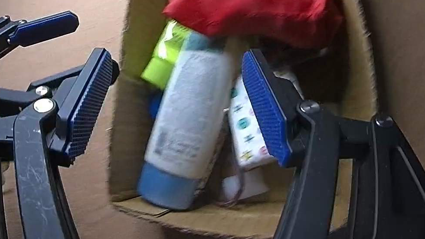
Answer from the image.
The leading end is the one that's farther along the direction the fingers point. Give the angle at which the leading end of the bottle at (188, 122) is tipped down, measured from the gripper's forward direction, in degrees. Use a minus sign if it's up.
-53
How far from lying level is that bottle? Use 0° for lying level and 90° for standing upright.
4°
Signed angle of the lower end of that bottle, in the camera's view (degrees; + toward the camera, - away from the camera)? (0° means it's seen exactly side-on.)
-7
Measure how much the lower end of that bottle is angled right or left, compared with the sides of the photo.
left by 16°
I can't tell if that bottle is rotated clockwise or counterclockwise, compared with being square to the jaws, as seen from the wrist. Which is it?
clockwise
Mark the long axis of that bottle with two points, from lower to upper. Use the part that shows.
(161, 206) and (212, 36)
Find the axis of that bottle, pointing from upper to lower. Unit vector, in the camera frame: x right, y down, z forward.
[-0.25, 0.97, 0.08]
